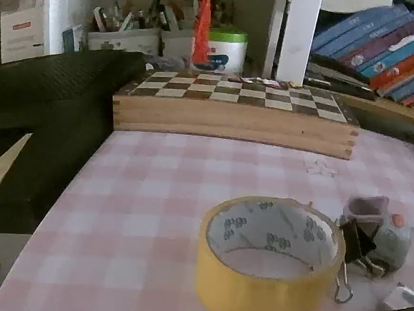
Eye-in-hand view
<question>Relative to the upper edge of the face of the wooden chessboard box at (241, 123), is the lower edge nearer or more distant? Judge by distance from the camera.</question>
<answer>More distant</answer>
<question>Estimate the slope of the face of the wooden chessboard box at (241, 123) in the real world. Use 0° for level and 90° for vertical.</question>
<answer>84 degrees</answer>
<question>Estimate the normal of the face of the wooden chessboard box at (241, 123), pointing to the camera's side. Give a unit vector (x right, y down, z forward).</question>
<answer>(-0.13, 0.34, -0.93)</answer>
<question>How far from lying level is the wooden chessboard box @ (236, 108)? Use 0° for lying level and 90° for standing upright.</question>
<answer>1 degree</answer>
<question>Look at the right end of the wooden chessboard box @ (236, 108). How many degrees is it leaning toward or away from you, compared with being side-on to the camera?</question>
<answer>Toward me by 5 degrees</answer>
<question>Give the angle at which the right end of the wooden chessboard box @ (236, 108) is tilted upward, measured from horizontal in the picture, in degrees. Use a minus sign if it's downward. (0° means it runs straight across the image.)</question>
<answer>-9</answer>
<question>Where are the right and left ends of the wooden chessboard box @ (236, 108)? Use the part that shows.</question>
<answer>(357, 135) and (113, 96)</answer>
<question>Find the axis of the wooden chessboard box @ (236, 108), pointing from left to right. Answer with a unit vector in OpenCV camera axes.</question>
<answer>(0.98, 0.16, -0.14)</answer>
